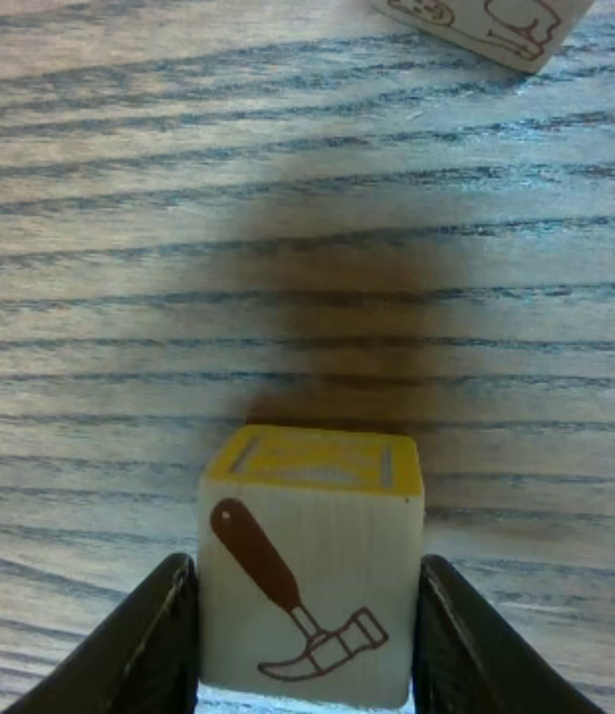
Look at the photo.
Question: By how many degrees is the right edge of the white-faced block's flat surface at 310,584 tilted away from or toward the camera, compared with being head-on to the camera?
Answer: Toward by 5°

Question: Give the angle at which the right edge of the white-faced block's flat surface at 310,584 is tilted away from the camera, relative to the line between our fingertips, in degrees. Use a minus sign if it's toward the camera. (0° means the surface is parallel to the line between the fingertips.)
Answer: -5

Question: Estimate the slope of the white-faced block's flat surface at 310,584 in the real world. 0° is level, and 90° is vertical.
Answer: 2°

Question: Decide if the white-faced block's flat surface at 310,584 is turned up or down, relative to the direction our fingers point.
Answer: Up

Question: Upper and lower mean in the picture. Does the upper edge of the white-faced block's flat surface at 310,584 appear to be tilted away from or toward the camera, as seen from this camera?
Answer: Toward

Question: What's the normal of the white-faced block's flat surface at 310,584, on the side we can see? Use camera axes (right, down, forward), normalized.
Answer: [-0.08, 0.11, -0.99]

